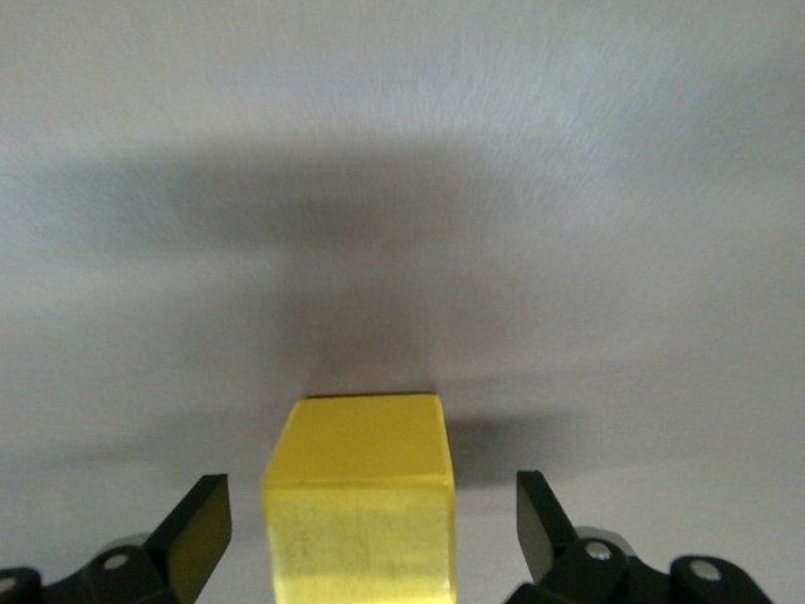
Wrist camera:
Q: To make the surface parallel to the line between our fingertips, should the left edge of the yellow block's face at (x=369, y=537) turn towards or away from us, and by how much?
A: turn it towards us by 2°
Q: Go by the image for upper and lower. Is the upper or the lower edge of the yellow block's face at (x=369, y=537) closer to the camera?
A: upper
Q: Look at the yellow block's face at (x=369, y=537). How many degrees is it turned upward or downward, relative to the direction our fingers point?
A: down by 5°
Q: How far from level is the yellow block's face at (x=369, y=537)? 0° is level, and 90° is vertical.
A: 4°
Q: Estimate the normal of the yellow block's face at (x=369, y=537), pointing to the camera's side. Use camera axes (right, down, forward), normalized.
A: x=-0.03, y=0.19, z=-0.98
